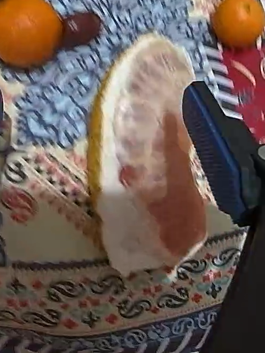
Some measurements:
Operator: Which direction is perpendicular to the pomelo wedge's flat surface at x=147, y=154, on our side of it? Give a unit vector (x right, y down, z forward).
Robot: (0.46, -0.11, -0.88)
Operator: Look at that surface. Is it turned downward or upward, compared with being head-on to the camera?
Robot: up
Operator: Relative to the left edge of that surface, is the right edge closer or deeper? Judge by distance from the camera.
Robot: deeper
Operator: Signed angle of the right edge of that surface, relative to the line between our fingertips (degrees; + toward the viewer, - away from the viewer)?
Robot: -21
